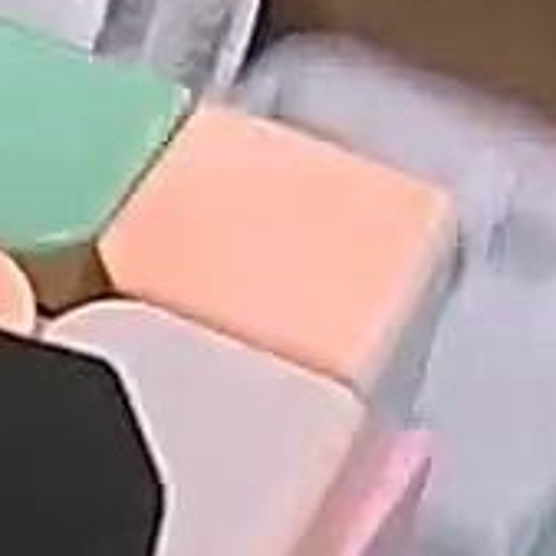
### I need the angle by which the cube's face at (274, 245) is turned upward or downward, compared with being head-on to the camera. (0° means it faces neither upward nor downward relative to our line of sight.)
32° upward.

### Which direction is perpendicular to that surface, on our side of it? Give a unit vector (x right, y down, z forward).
x=0.09, y=-0.51, z=-0.85

